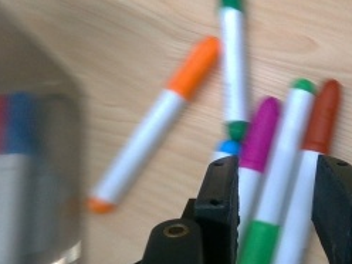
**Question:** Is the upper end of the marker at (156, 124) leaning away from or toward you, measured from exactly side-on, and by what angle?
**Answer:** away by 3 deg

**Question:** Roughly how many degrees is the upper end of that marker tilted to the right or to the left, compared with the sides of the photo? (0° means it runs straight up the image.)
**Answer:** right by 35 deg

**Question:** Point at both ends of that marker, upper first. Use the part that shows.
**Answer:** (215, 38) and (95, 212)

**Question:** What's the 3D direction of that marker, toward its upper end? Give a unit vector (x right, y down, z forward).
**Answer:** (0.56, -0.83, 0.07)

